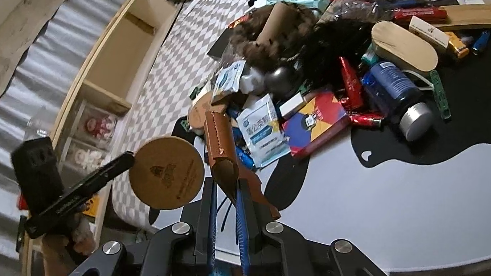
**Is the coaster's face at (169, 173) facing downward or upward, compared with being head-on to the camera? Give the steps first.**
Normal (right, down, forward): (0.48, 0.14, -0.87)
Result: downward

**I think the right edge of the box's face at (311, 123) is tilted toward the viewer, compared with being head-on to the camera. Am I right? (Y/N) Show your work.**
Normal (right, down, forward): (-0.74, -0.38, -0.56)
Result: Y

